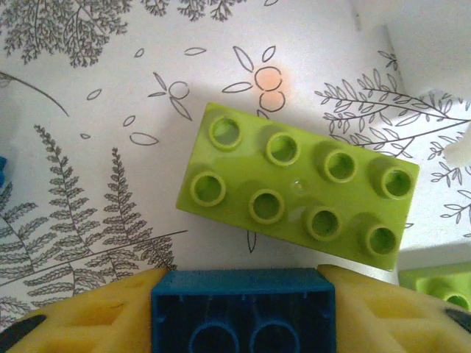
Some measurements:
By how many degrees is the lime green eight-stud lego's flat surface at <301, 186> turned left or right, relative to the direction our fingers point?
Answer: 2 degrees right
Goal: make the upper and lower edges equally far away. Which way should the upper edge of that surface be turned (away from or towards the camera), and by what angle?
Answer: 0 degrees
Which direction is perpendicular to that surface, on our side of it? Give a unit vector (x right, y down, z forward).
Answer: [0.02, -0.03, -1.00]
